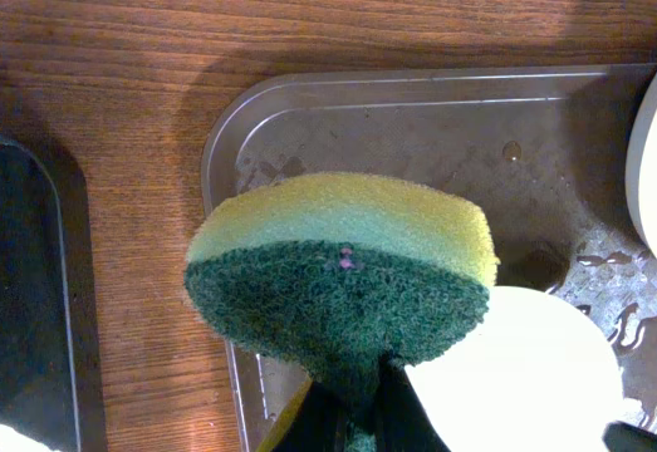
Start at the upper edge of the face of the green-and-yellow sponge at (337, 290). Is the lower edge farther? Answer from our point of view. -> Yes.
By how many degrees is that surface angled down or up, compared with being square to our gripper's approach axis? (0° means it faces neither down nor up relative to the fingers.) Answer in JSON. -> {"direction": "down", "degrees": 16}
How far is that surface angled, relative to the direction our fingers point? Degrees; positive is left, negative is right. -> 1
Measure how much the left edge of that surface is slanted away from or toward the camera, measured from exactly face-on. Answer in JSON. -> {"direction": "away", "degrees": 6}
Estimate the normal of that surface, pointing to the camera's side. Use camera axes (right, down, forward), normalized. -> x=-0.09, y=0.66, z=-0.74
